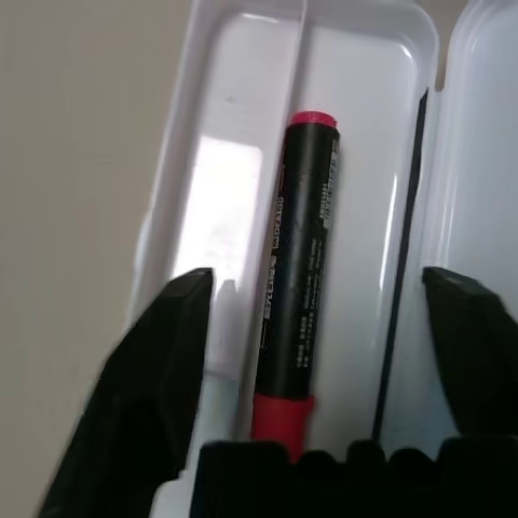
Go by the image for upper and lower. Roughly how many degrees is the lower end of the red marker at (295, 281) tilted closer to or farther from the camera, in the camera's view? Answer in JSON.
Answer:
{"direction": "closer", "degrees": 2}
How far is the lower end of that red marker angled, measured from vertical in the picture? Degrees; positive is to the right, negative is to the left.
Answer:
-7
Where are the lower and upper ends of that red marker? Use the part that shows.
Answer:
(273, 457) and (316, 111)
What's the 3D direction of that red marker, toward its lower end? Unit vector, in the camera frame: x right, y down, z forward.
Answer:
x=-0.13, y=0.99, z=-0.06
